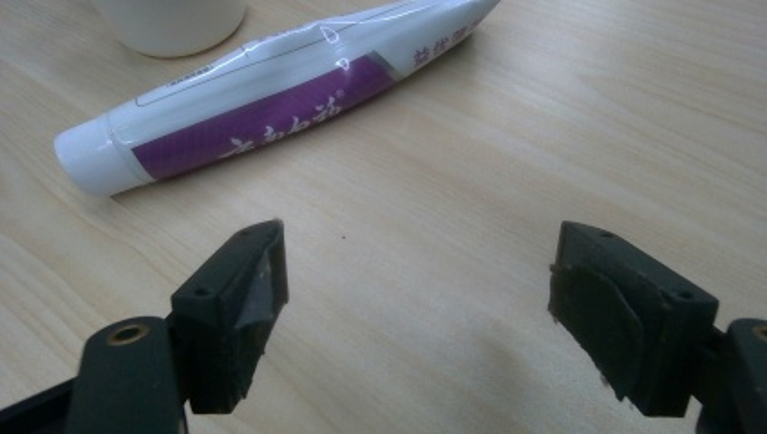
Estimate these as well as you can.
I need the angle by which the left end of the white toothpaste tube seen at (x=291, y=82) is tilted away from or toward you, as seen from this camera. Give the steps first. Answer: Ends: left (x=66, y=170); right (x=498, y=3)
Axis, right to left (right, down, forward): [-0.89, 0.42, -0.18]
Result: 8° toward.
